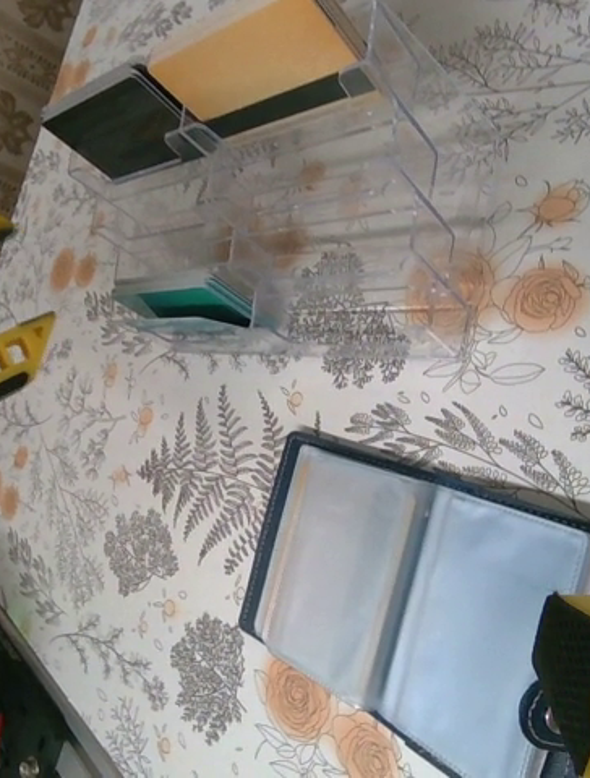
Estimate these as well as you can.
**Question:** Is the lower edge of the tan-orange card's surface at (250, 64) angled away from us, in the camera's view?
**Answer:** Yes

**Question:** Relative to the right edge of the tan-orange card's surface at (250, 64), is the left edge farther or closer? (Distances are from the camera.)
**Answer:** Farther

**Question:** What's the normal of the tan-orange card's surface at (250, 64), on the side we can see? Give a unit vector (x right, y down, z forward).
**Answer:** [-0.31, 0.92, -0.26]

